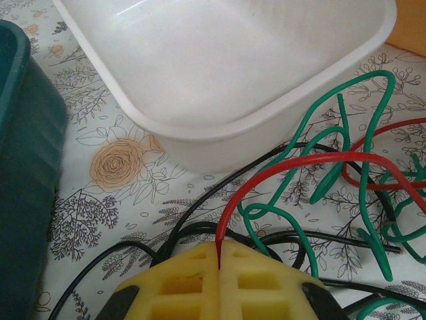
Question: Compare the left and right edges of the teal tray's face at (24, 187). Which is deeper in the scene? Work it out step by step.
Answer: Normal (right, down, forward): x=0.99, y=-0.09, z=0.13
Result: the right edge

